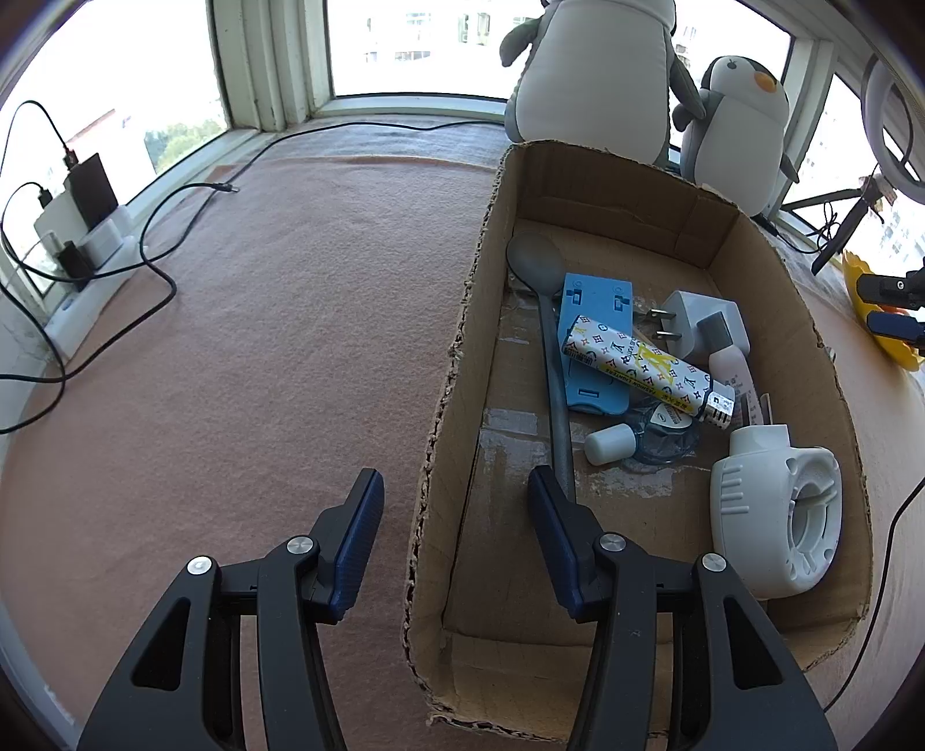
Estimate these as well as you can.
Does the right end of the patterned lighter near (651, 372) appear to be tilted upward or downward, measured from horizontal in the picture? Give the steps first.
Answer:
Ends: right (732, 416); left (567, 332)
Result: Downward.
